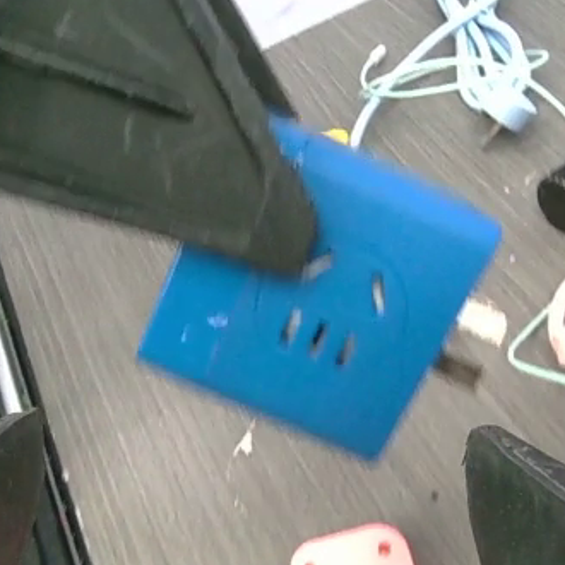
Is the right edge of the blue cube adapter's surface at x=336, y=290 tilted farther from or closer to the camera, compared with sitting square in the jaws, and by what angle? closer to the camera by 4 degrees
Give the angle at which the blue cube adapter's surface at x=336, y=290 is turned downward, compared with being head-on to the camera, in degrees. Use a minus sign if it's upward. 13
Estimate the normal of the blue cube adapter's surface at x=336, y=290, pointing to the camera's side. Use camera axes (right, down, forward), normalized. x=-0.05, y=0.22, z=-0.97
